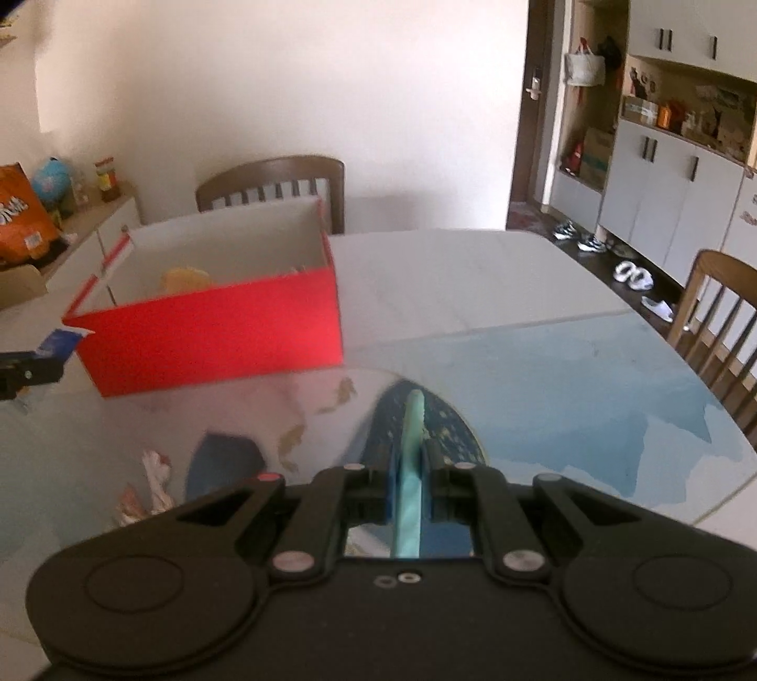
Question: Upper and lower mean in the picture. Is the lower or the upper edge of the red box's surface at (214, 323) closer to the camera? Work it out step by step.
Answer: Normal (right, down, forward): (0.19, 0.64, -0.74)
Result: upper

